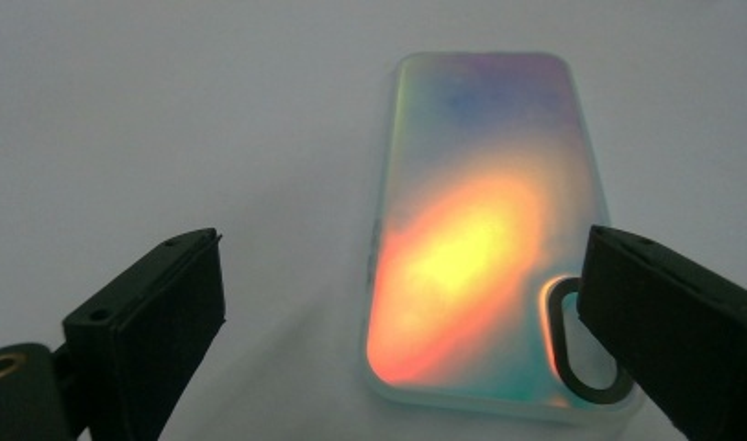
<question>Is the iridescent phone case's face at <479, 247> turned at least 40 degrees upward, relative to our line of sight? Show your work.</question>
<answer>Normal (right, down, forward): (-0.03, -0.53, -0.85)
Result: No</answer>
